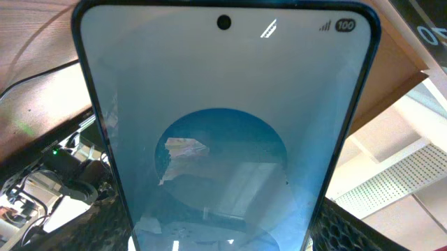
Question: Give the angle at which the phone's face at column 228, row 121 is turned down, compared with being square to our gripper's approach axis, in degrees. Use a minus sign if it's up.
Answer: 2

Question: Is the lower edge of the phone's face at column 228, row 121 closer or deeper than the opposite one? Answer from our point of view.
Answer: deeper

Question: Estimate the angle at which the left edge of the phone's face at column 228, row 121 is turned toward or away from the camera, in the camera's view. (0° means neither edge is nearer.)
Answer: 0°

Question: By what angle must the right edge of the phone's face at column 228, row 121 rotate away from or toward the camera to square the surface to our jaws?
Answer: turn it away from the camera by 1°

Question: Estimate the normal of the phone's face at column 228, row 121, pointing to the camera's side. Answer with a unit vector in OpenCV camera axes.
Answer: x=-0.03, y=0.48, z=-0.88

